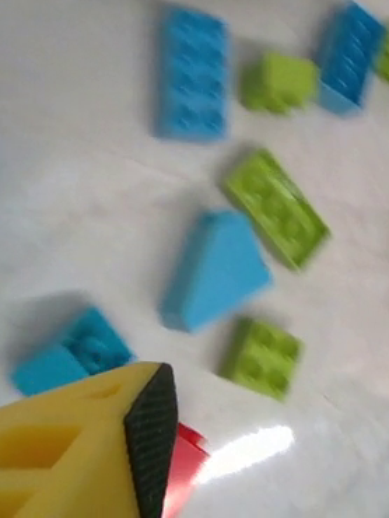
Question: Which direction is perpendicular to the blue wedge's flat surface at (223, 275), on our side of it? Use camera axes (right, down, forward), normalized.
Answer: [0.40, -0.03, -0.92]

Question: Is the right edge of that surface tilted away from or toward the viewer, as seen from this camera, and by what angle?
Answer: away by 26°

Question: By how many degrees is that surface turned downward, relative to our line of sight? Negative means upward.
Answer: 0

